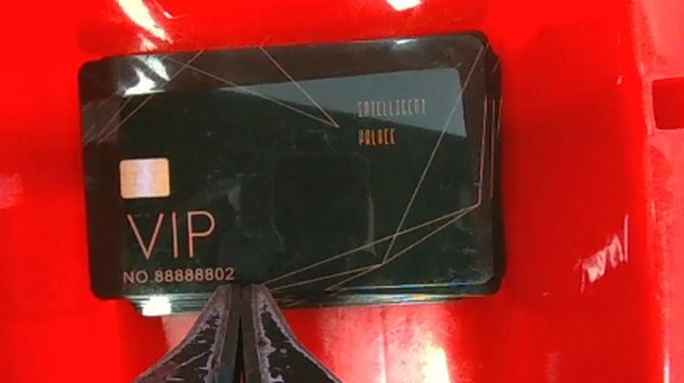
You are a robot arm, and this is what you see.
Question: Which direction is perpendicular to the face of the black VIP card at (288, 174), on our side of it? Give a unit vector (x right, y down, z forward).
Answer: (0.06, 0.05, -1.00)

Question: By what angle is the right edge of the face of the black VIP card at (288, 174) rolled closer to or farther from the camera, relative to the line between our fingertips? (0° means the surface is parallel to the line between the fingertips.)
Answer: 4 degrees closer to the camera

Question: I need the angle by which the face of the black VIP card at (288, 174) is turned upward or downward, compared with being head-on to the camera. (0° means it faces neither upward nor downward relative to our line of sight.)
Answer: 1 degree downward

